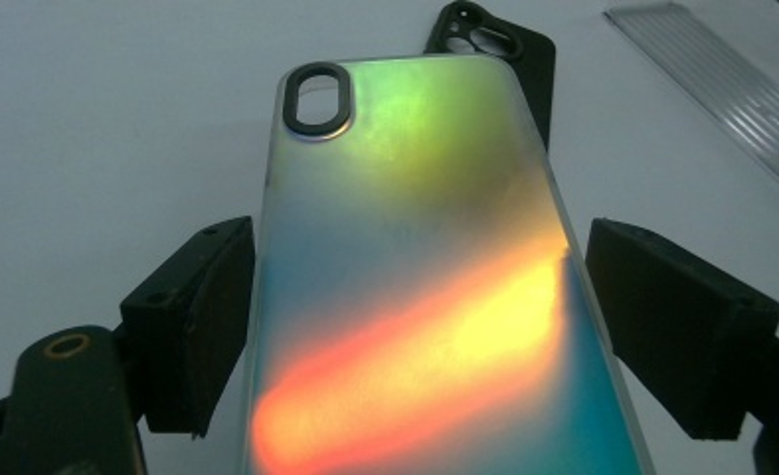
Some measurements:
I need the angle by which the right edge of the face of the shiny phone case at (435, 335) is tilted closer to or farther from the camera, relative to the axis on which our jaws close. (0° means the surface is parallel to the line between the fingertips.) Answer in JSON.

{"direction": "farther", "degrees": 1}

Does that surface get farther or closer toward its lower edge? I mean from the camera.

closer

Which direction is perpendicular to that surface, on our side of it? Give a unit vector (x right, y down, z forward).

[0.05, -0.39, -0.92]

